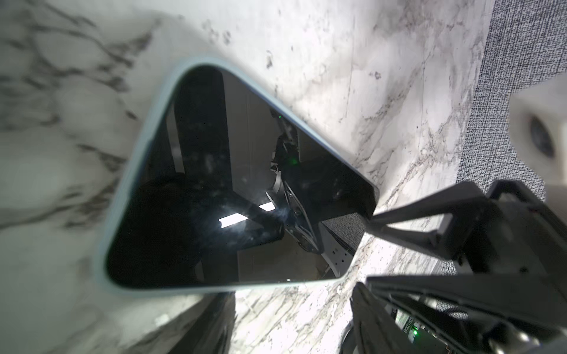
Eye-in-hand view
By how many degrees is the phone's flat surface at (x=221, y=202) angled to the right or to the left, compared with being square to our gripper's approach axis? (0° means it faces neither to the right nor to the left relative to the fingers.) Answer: right by 39°
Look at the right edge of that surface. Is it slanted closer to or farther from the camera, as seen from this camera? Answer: farther
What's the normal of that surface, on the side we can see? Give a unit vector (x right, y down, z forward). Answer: x=0.60, y=0.18, z=-0.78
